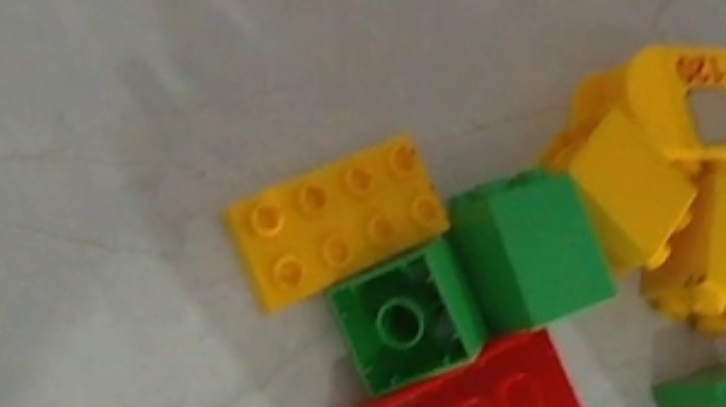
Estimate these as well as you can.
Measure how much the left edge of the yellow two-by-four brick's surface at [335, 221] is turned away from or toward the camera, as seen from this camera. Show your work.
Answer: Normal (right, down, forward): (0.41, -0.18, -0.90)
Result: toward by 23 deg
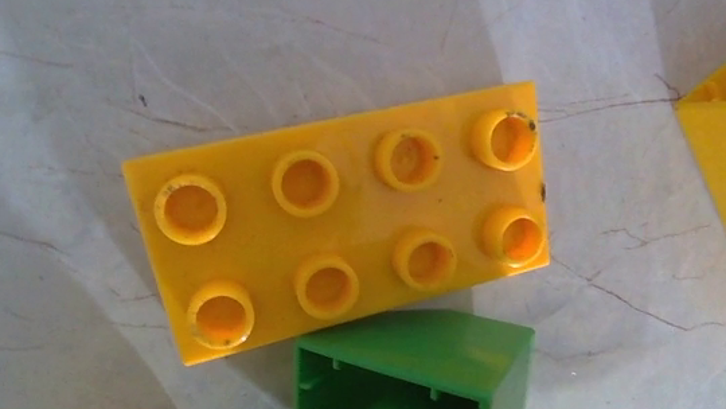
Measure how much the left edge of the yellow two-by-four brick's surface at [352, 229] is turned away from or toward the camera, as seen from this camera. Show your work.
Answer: Normal (right, down, forward): (0.24, 0.13, -0.96)
Result: toward by 13 deg
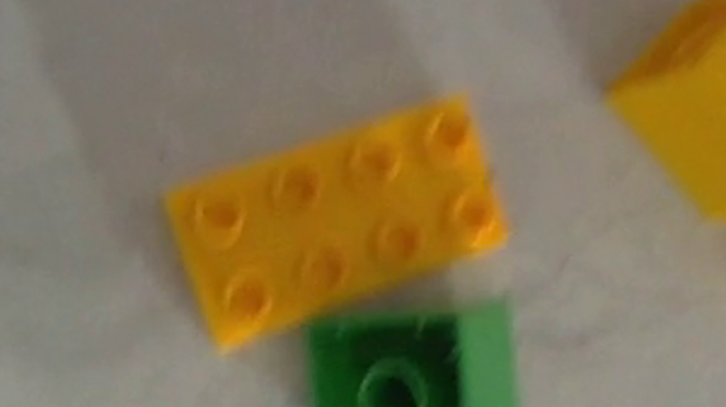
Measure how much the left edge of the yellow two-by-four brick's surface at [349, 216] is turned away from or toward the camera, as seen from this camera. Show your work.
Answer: Normal (right, down, forward): (0.30, -0.12, -0.95)
Result: toward by 17 deg
